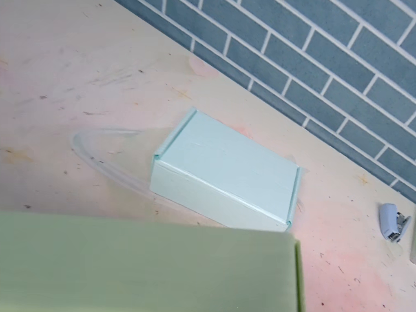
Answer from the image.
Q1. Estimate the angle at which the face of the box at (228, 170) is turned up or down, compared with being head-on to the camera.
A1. 46 degrees up

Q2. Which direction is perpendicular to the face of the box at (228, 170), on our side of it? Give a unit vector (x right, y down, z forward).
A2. x=0.26, y=-0.72, z=-0.65

